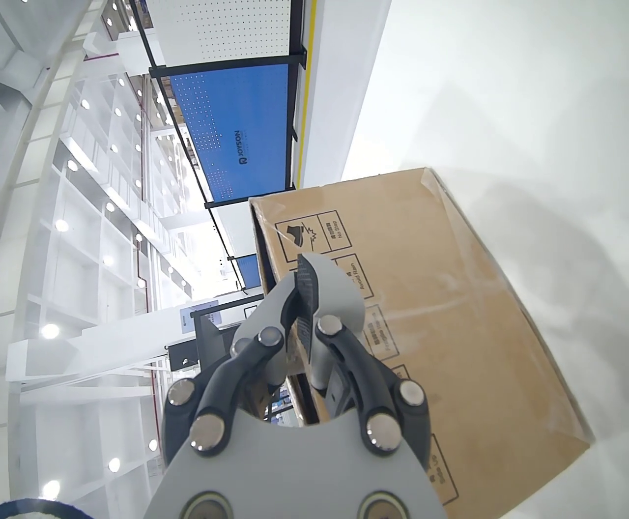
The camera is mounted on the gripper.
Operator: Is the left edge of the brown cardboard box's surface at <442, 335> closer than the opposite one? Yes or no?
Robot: yes
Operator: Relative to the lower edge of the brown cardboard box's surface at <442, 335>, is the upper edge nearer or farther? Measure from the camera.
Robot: farther
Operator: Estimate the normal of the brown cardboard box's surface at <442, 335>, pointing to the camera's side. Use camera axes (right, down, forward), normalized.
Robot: x=0.11, y=-0.42, z=-0.90
